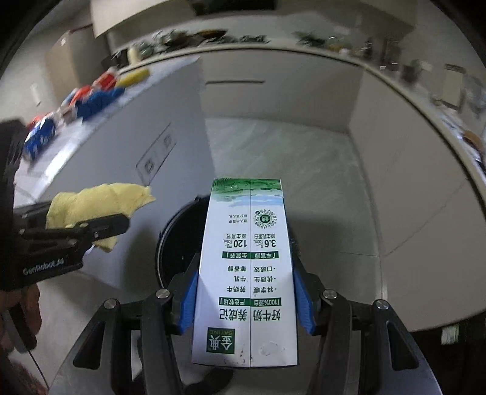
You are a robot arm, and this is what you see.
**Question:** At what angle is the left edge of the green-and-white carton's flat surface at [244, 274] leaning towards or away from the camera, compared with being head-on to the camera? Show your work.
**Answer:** Normal (right, down, forward): x=-0.05, y=-0.67, z=-0.74
Result: 2° away

